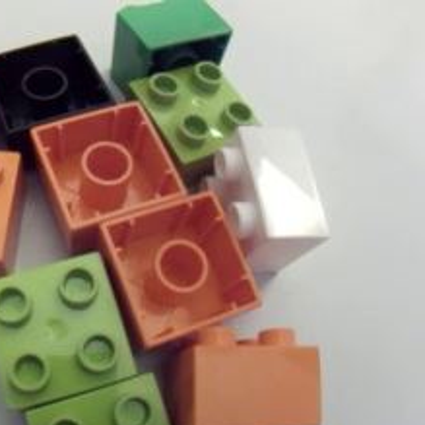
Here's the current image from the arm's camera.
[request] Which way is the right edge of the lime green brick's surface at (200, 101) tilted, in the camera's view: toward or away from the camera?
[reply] away
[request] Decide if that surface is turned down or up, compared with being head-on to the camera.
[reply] up
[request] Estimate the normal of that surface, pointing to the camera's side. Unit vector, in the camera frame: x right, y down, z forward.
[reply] (0.30, -0.40, -0.86)
